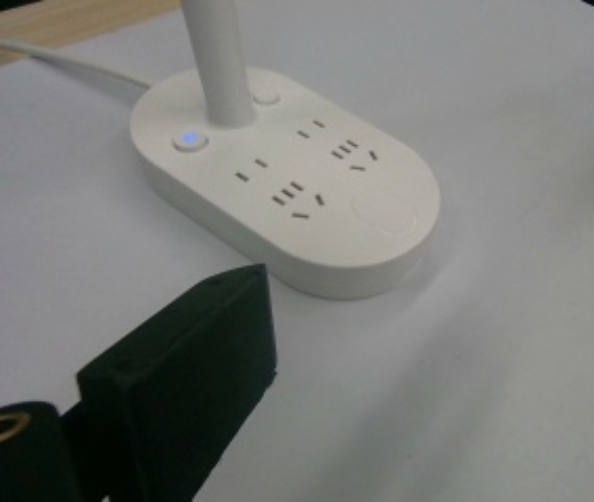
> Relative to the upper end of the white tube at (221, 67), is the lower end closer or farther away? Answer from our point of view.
farther away
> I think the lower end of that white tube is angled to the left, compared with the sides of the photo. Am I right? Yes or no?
no
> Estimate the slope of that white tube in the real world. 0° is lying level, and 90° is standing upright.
88°
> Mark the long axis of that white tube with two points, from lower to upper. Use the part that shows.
(232, 128) and (209, 0)
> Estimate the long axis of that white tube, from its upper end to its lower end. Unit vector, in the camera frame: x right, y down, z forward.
x=0.04, y=0.60, z=0.80
